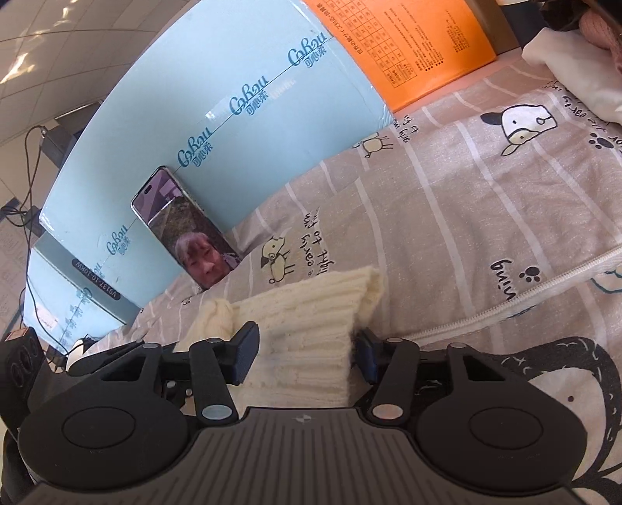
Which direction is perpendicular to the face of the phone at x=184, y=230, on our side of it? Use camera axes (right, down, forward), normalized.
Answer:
x=-0.07, y=0.36, z=-0.93
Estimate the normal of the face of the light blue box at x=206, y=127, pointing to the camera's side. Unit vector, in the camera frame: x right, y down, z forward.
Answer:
x=0.16, y=0.49, z=-0.86
